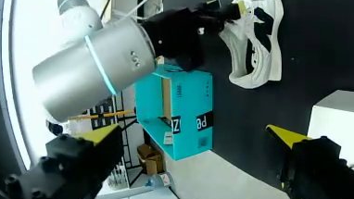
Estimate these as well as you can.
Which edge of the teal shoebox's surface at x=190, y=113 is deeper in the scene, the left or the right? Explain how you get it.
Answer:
Normal (right, down, forward): (0.49, 0.22, -0.84)
Result: right
